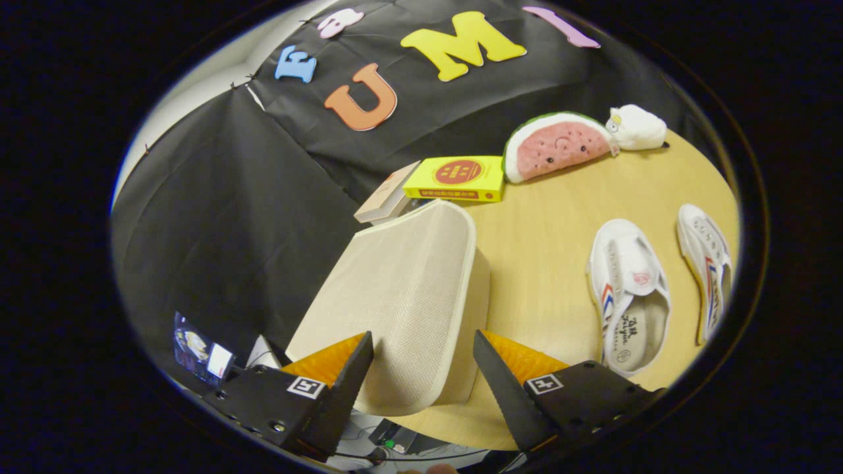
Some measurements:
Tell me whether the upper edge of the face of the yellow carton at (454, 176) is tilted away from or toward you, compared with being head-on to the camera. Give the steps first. Normal (right, down, forward): (-0.35, -0.55, -0.76)
Result: Away from me
